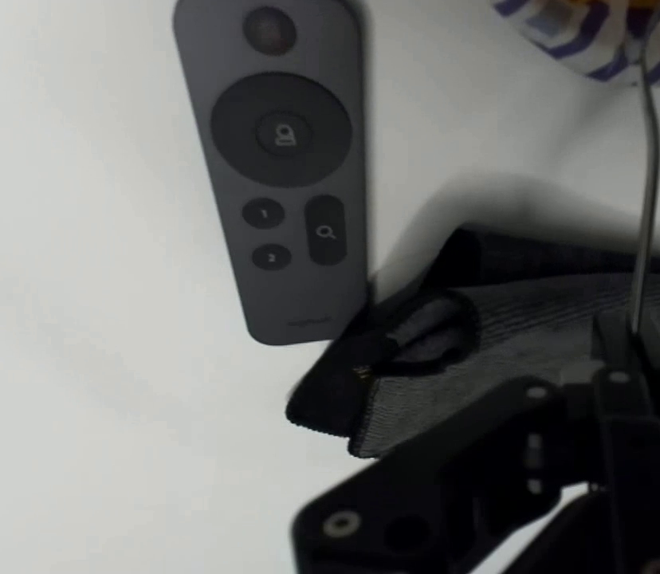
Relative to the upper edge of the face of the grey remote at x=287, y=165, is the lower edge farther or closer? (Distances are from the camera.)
Farther.

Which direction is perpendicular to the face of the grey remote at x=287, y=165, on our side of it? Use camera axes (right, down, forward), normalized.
(0.07, 0.70, -0.71)

